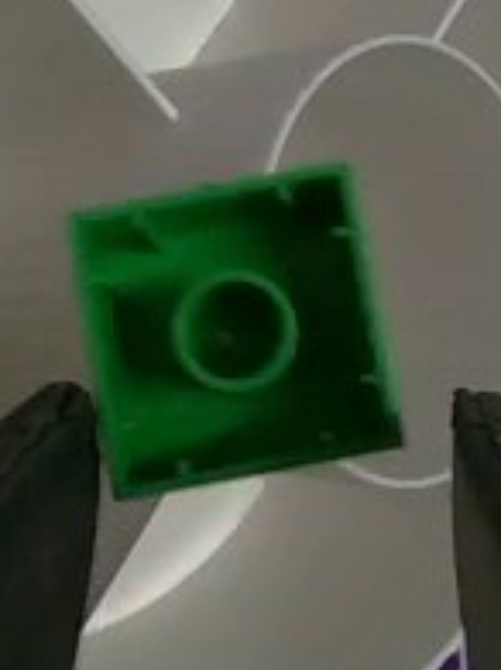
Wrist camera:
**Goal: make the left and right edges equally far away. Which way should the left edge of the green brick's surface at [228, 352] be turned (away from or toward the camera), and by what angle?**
0°

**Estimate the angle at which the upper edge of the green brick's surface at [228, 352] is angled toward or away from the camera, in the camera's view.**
3° toward

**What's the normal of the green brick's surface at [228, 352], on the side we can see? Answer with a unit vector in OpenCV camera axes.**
[0.01, 0.03, -1.00]

